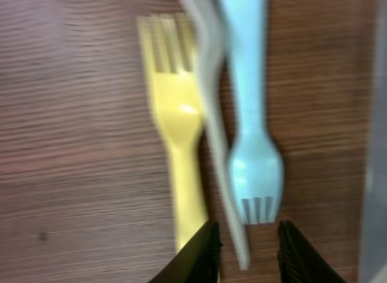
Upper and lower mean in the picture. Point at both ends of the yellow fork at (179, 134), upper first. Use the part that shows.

(162, 14) and (196, 247)

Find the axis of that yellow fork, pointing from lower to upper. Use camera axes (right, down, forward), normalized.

(-0.12, -0.96, -0.24)

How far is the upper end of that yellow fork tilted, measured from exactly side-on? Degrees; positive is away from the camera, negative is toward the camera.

-14

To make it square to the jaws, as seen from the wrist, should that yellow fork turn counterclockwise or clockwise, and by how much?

turn it 5° clockwise

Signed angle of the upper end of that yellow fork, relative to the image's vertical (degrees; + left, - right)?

8

